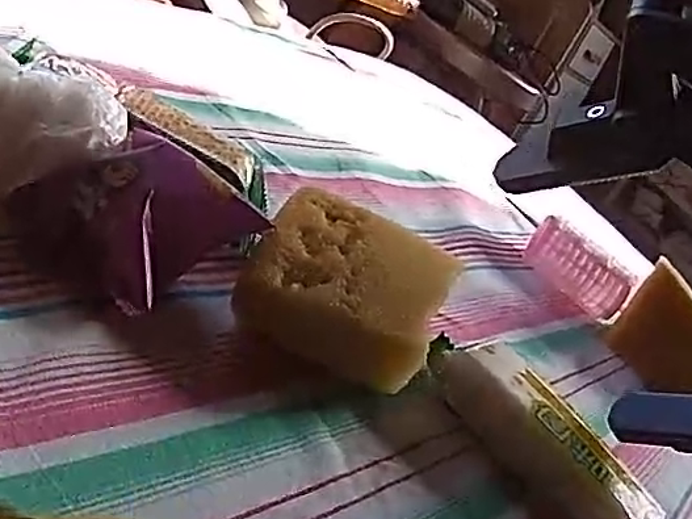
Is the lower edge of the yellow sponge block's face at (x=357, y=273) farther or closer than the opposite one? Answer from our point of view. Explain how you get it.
Normal (right, down, forward): (0.37, -0.76, -0.53)
Result: closer
